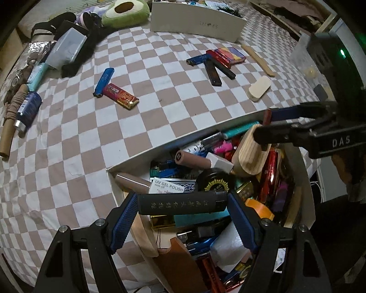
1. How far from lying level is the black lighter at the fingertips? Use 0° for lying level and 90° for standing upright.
2°
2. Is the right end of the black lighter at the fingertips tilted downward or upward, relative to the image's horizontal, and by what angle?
3° up
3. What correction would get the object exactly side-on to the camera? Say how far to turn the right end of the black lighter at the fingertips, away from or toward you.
turn it 7° toward me
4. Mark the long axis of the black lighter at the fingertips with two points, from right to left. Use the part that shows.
(227, 200) and (138, 205)
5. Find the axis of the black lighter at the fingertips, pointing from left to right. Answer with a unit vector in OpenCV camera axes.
x=0.99, y=-0.01, z=0.12
